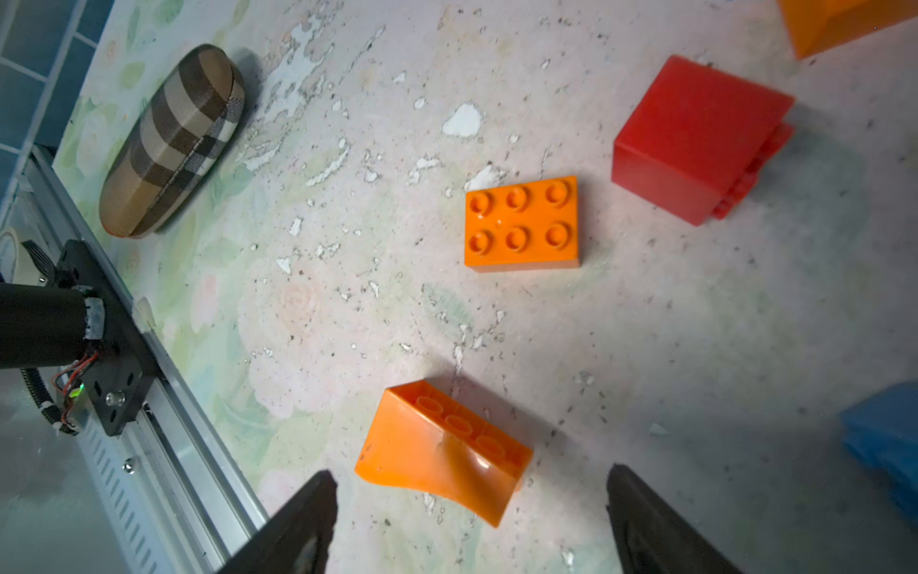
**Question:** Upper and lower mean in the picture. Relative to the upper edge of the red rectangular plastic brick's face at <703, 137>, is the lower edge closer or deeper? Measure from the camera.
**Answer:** closer

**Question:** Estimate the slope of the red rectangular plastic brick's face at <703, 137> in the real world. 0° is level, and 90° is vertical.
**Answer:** 1 degree

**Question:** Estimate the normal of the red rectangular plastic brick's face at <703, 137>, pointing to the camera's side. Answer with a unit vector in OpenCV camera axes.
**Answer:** (-0.38, -0.11, -0.92)

